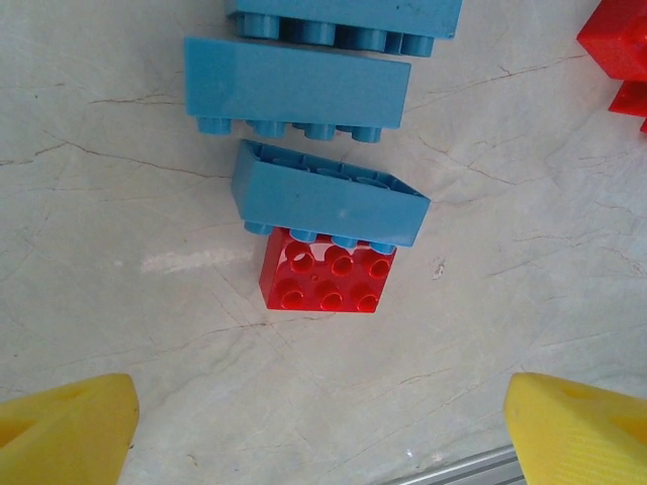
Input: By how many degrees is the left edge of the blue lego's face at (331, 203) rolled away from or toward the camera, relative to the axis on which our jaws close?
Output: 17° toward the camera
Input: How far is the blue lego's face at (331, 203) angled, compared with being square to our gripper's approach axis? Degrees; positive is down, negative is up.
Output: 1
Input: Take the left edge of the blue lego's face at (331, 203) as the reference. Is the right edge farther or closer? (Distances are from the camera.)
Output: farther
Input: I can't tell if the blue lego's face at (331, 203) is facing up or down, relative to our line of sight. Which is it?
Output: down
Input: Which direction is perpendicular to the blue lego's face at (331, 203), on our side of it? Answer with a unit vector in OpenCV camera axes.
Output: [0.30, 0.43, -0.85]
